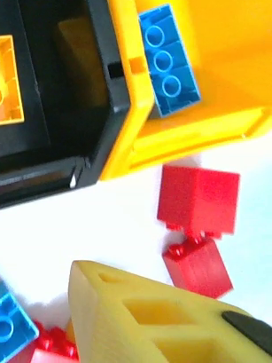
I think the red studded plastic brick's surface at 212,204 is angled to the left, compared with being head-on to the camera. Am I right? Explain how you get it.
Normal (right, down, forward): (0.54, 0.09, -0.83)
Result: no

